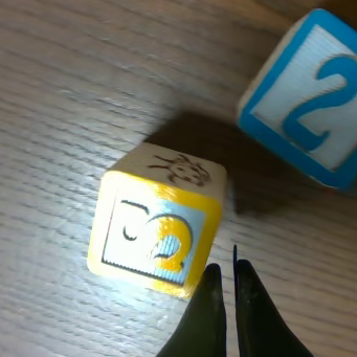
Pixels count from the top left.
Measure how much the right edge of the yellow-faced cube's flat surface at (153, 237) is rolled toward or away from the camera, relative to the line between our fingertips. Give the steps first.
Normal (right, down, forward): (-0.20, 0.29, -0.94)
Line between the fingertips: (0.99, 0.01, -0.12)
Result: toward the camera by 5 degrees
